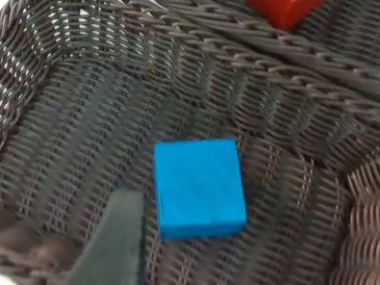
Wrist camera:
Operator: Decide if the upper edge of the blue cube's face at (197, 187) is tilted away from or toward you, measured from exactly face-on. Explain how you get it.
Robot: Normal (right, down, forward): x=0.08, y=-0.29, z=-0.95
Result: away
